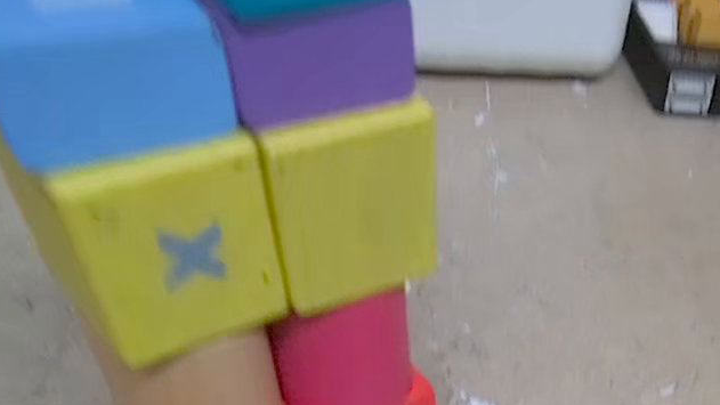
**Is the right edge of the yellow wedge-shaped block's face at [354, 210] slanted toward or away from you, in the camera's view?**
Away.

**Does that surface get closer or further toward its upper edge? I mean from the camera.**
Closer.

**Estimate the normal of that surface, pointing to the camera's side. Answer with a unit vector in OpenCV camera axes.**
x=0.44, y=0.45, z=-0.78

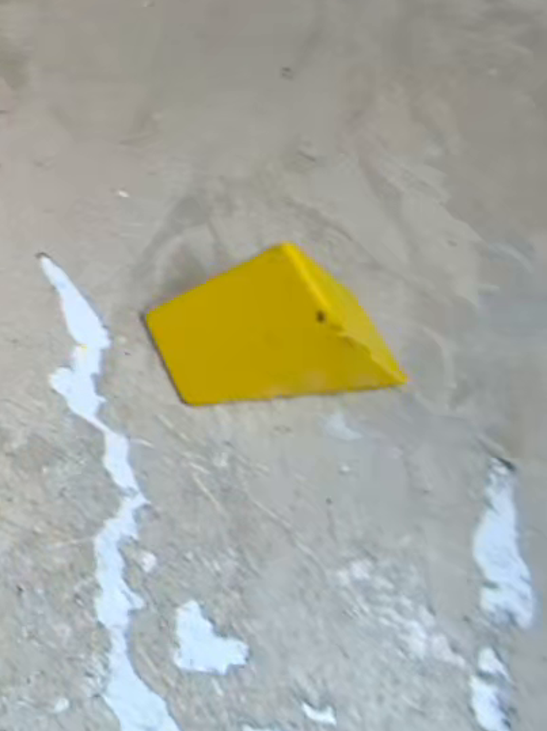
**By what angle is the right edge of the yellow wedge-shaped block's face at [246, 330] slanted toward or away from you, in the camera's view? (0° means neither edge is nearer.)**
Toward by 21°.

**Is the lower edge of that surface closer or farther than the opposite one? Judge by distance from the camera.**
Closer.

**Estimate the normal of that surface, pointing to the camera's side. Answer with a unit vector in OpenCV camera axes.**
x=-0.33, y=-0.19, z=-0.92

